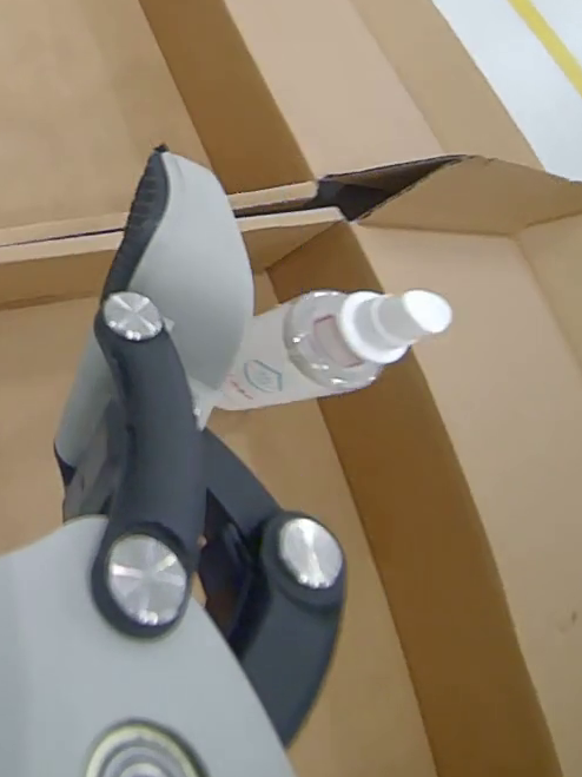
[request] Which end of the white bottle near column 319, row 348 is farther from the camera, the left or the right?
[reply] the left end
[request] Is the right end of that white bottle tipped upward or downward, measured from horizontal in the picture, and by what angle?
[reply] upward by 23°
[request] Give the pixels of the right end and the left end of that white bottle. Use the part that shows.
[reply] column 441, row 294 and column 209, row 393
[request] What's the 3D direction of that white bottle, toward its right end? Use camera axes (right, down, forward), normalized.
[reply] x=0.63, y=-0.27, z=-0.73
